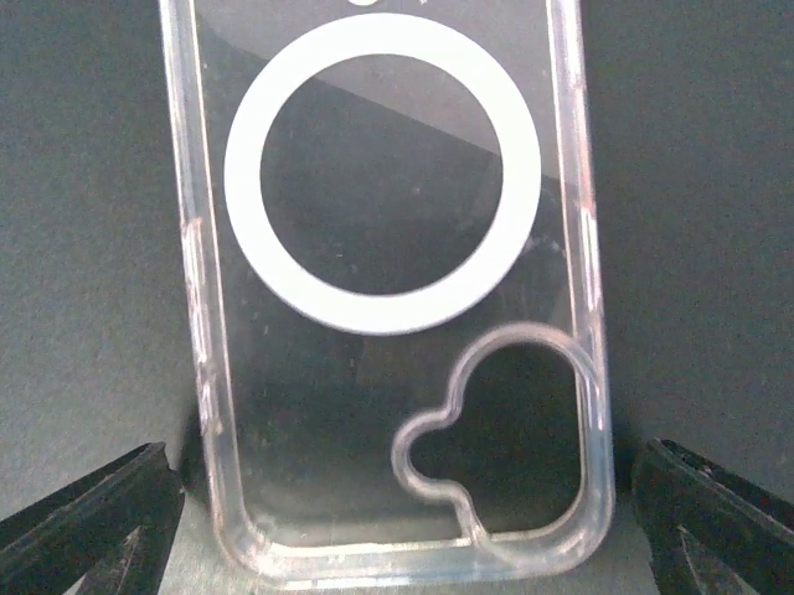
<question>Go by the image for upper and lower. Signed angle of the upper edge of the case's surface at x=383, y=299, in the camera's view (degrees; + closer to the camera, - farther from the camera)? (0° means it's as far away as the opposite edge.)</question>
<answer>3</answer>
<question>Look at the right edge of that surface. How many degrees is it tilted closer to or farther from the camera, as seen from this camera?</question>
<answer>5° closer</answer>
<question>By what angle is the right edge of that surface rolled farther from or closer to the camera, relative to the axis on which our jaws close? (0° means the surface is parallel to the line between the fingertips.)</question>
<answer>2° closer</answer>
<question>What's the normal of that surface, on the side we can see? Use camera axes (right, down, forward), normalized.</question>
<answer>[-0.05, 0.05, -1.00]</answer>
